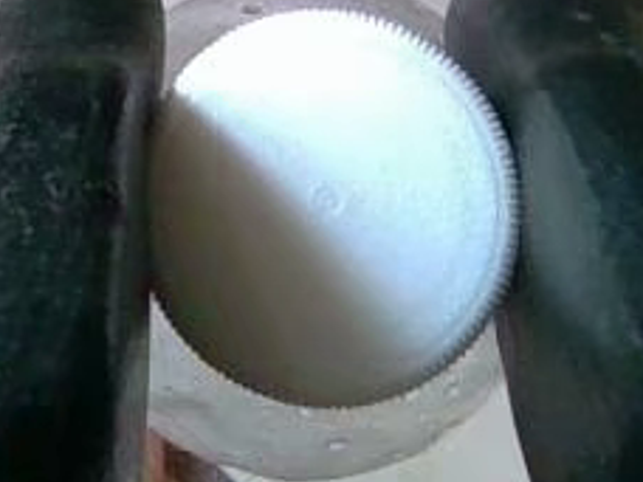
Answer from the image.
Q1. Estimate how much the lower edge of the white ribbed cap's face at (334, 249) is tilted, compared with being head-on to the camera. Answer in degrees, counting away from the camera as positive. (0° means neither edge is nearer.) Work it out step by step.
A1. Normal (right, down, forward): (-0.07, 0.17, -0.98)
Result: 10

